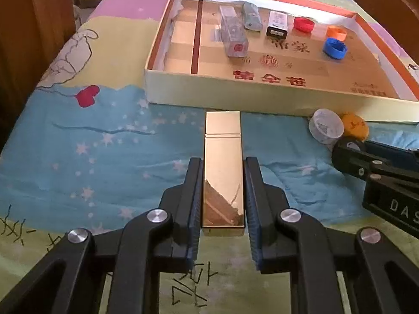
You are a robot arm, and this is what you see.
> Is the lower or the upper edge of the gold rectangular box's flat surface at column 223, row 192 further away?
The upper edge
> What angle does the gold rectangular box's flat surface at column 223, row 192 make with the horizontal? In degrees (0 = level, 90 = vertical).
18 deg
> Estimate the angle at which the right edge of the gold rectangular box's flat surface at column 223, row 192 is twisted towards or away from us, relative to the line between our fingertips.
0 deg
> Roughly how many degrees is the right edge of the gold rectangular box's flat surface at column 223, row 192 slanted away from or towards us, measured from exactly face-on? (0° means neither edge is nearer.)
0 deg
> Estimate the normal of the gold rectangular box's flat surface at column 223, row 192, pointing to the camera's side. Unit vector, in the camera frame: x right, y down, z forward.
x=-0.04, y=-0.33, z=-0.94
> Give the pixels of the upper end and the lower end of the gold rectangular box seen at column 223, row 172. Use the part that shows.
column 221, row 111 and column 224, row 233
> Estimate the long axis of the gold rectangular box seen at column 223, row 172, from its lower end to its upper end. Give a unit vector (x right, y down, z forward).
x=0.00, y=-0.93, z=0.37
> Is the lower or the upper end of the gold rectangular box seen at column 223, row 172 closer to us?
The lower end
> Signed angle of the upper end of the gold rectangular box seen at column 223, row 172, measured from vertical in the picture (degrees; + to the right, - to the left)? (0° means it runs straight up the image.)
-1
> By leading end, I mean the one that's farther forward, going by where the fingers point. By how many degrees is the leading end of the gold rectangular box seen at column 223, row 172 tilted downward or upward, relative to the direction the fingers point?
Upward by 40 deg
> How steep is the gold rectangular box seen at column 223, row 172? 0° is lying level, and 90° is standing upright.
12 deg
